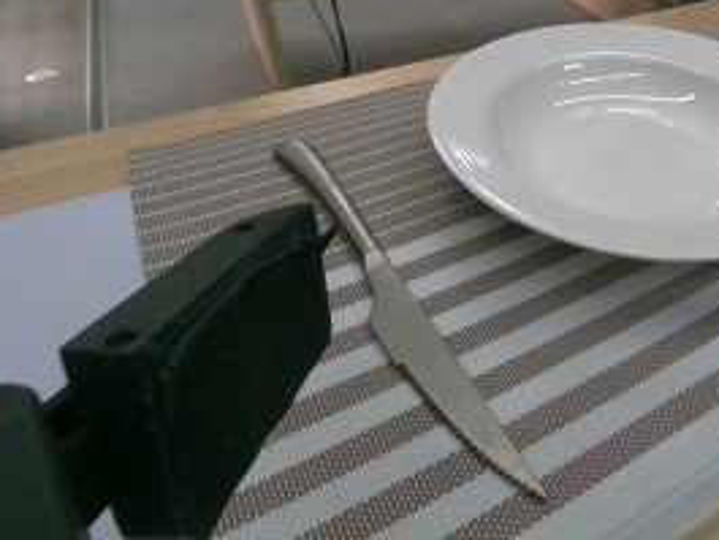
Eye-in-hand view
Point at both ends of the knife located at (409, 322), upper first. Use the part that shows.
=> (294, 136) and (527, 511)
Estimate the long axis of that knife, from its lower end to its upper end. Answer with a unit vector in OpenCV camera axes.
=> (-0.36, -0.63, 0.69)
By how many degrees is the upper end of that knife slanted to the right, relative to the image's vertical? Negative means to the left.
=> -32
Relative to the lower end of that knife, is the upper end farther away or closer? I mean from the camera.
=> farther away
